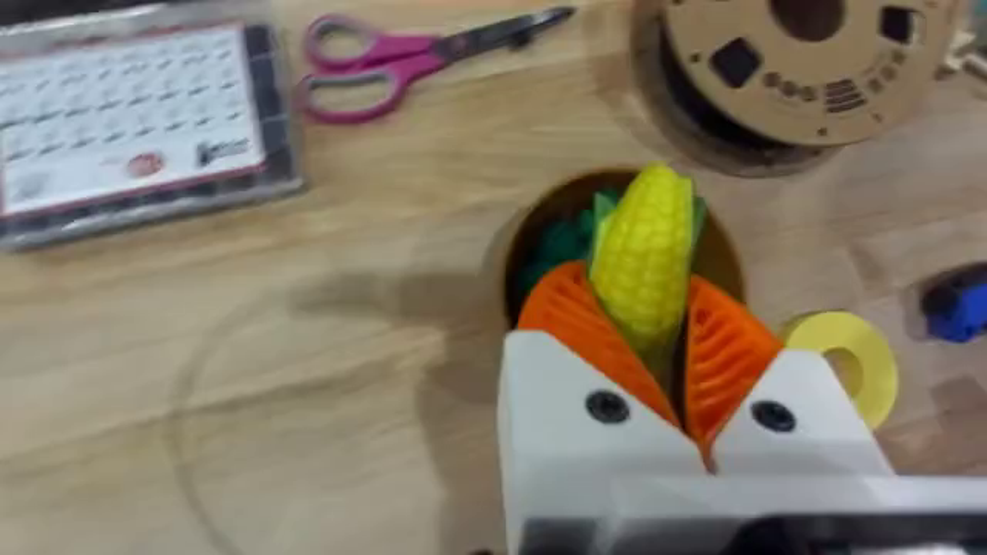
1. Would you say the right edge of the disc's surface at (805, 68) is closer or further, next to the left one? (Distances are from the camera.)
further
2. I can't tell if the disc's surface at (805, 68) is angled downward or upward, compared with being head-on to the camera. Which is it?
up
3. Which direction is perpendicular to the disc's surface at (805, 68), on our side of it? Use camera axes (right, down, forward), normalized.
[0.11, -0.26, -0.96]
